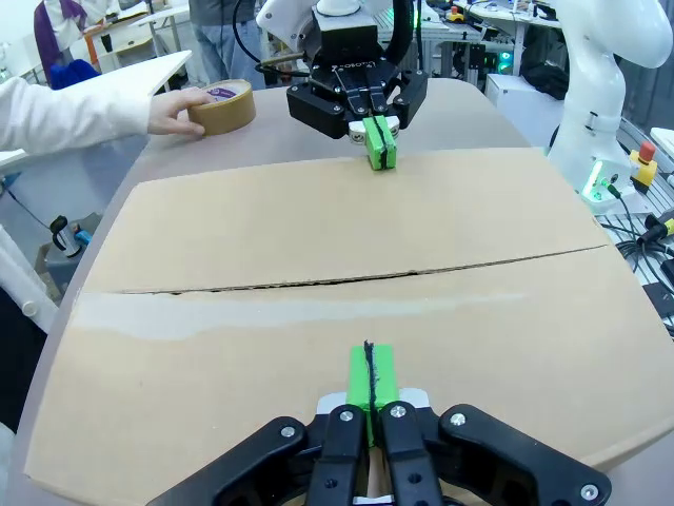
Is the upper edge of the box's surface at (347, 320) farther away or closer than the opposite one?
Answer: farther away
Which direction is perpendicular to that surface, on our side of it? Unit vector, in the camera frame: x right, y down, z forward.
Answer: x=-0.05, y=-0.72, z=-0.69
